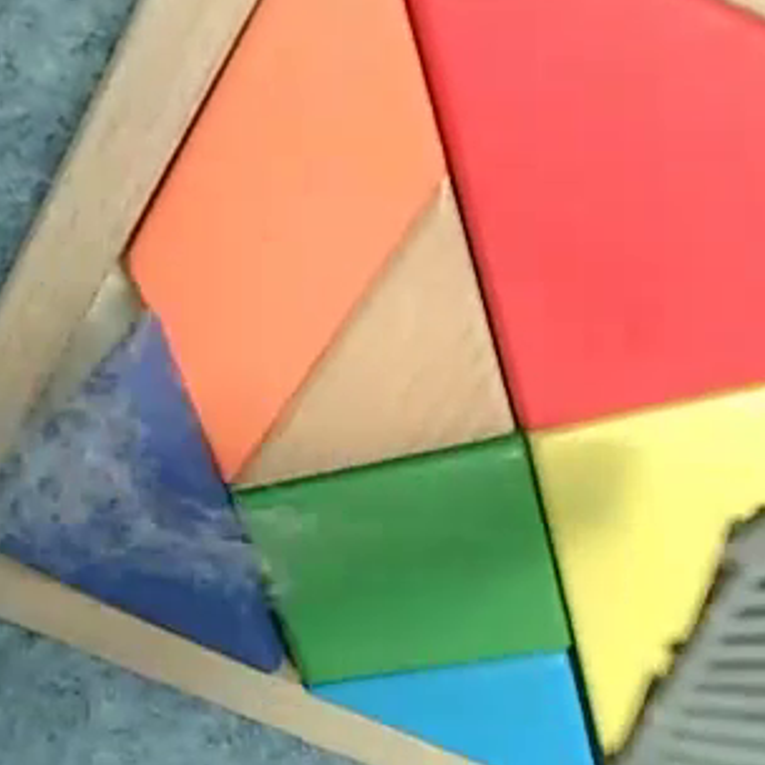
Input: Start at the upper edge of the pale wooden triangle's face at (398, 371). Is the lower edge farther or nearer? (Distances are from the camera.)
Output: farther
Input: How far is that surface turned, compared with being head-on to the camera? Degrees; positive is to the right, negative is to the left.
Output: 9
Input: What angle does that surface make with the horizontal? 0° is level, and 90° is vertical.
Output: 0 degrees
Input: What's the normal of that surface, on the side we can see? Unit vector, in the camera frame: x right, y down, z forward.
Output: (0.12, 0.56, -0.82)
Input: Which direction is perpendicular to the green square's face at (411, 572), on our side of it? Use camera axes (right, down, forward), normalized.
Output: (0.11, 0.56, -0.82)
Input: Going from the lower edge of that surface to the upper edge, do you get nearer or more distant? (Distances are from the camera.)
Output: nearer
